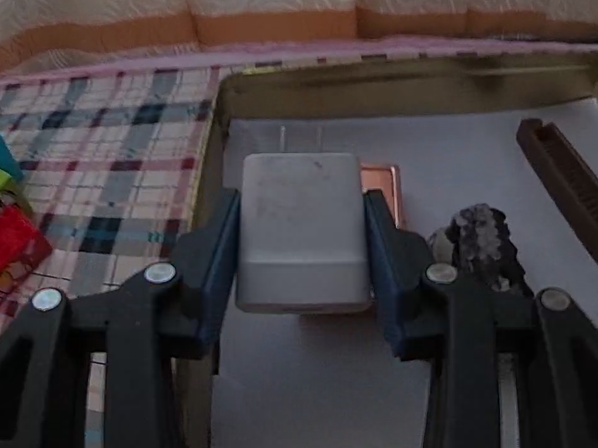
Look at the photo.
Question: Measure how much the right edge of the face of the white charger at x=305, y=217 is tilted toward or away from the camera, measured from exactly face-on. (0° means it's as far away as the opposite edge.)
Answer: 2° toward

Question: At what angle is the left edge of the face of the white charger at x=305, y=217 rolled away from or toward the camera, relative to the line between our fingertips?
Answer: 3° away

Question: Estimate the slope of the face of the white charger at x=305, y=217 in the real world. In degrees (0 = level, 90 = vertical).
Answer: 11°

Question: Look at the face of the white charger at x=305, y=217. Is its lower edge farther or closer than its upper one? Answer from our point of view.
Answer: closer

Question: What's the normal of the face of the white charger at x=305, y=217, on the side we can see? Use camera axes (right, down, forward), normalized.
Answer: [-0.04, -0.43, -0.90]

